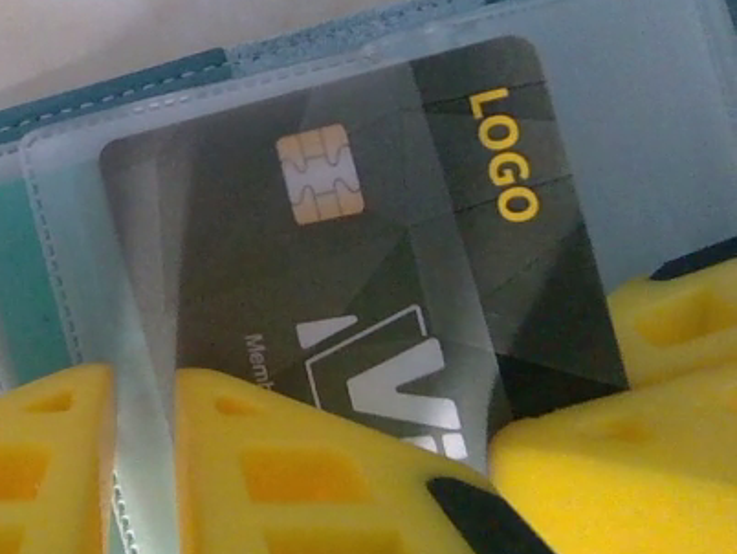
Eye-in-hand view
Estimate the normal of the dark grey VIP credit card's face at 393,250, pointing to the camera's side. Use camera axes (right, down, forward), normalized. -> x=0.19, y=0.14, z=-0.97
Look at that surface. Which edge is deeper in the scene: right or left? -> right
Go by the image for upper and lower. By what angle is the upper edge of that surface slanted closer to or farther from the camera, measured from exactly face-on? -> closer by 6°
